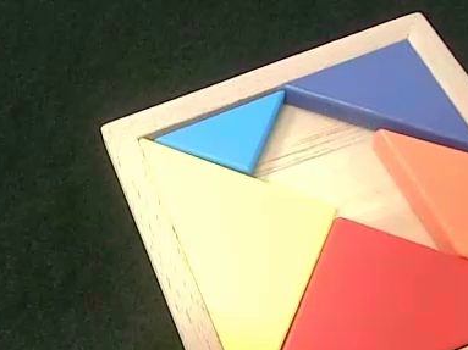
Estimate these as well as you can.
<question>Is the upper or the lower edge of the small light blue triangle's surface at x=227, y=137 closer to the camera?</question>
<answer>lower</answer>
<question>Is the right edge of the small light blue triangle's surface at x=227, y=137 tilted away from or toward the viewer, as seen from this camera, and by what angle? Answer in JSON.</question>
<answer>{"direction": "away", "degrees": 3}</answer>
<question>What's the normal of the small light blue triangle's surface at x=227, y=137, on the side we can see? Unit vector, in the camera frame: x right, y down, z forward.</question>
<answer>x=0.06, y=-0.52, z=-0.85</answer>
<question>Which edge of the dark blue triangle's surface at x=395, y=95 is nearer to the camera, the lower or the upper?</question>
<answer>lower</answer>
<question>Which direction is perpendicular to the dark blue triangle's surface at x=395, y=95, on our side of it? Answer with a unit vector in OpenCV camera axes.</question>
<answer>x=0.06, y=-0.55, z=-0.83</answer>
